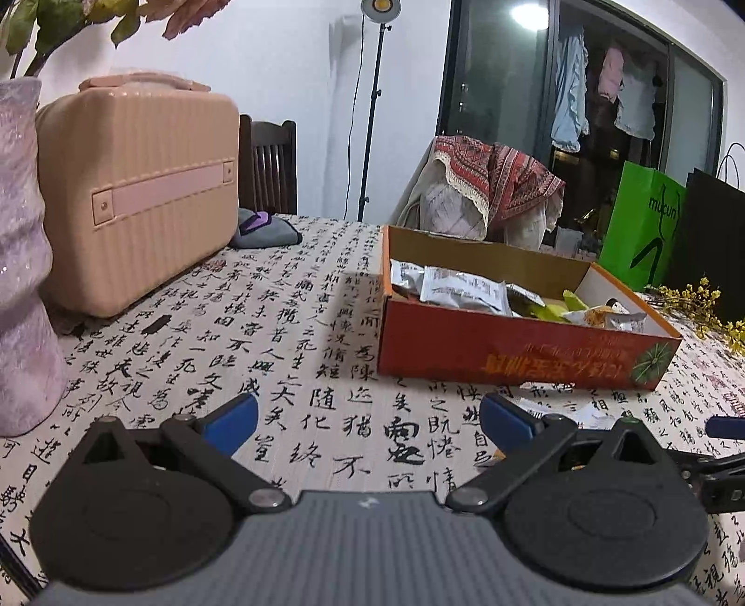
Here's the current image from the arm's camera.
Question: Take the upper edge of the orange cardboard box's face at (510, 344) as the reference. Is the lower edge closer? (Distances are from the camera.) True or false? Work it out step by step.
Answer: Normal (right, down, forward): x=-0.04, y=0.50, z=-0.86
Result: false

